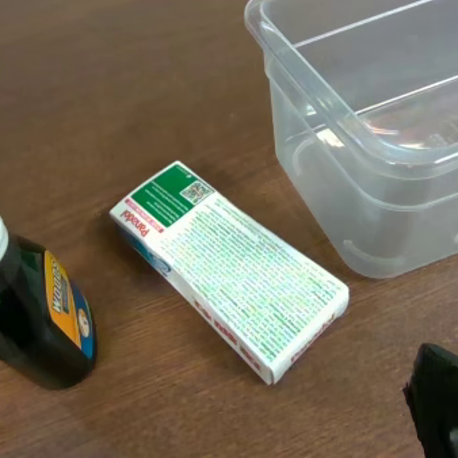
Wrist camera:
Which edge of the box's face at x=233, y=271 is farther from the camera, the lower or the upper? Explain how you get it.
Normal (right, down, forward): x=-0.11, y=-0.52, z=-0.85
Result: the upper edge
